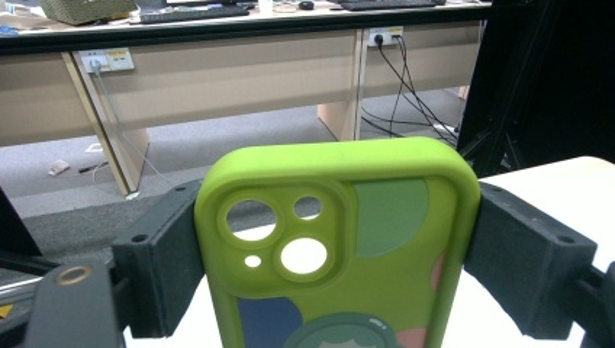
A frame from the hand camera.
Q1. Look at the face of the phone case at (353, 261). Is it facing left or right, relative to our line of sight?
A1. Right.

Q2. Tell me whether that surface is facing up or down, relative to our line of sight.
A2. Down.

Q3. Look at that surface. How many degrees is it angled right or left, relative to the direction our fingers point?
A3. 4 degrees right.

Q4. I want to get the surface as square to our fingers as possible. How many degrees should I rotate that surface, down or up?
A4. Turn it 7 degrees up.

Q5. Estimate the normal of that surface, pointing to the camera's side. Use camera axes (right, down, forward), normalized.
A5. [0.08, 0.41, -0.91]

